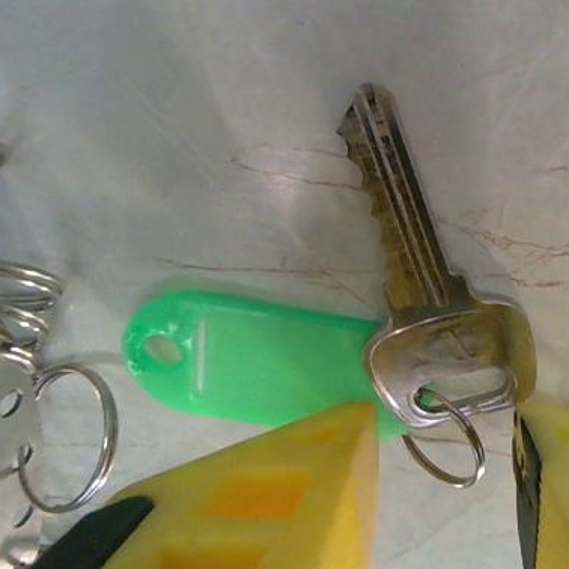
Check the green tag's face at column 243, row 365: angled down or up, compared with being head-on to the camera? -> down
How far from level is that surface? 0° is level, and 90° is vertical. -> 4°
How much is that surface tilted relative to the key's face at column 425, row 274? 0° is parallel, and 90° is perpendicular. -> 1°
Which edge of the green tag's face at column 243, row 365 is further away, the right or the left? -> left
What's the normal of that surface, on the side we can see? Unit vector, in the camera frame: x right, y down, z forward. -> [-0.32, 0.50, -0.81]
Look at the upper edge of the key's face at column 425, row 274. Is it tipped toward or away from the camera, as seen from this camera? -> toward
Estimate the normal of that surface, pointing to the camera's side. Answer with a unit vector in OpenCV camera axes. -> [-0.30, 0.50, -0.81]
